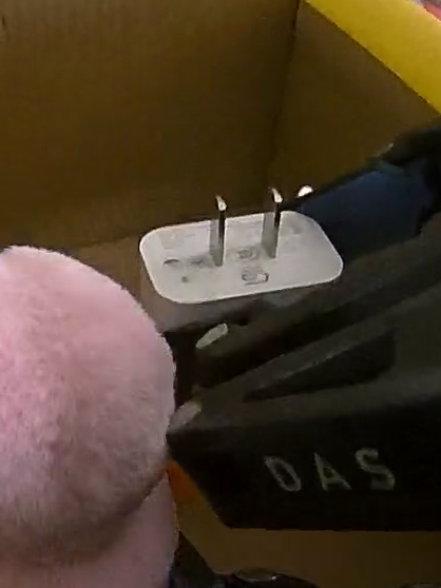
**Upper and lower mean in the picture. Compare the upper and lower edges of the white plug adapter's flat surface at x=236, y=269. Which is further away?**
upper

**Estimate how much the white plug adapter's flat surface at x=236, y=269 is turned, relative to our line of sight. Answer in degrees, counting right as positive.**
4

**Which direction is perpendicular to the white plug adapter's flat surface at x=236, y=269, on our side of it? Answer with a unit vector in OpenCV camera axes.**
[0.03, -0.67, -0.74]

